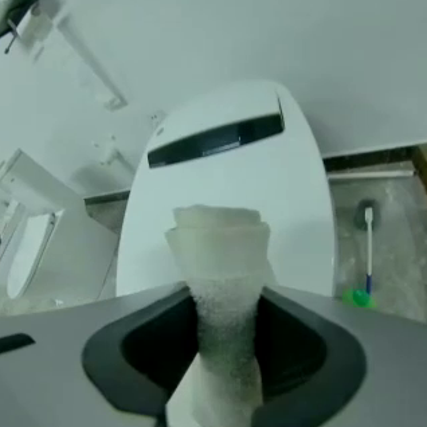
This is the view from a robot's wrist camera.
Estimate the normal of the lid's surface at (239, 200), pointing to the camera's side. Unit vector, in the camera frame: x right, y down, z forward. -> (-0.46, -0.32, -0.83)
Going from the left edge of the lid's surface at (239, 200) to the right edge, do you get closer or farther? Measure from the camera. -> closer
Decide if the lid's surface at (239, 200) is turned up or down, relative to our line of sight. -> up
